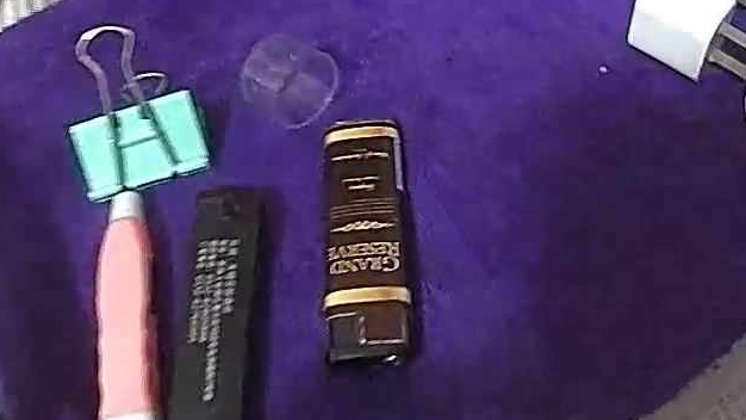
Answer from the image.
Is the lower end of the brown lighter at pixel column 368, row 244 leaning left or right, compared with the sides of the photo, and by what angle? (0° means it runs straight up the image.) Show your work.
Ends: lower column 370, row 365; upper column 366, row 122
Result: 1° right
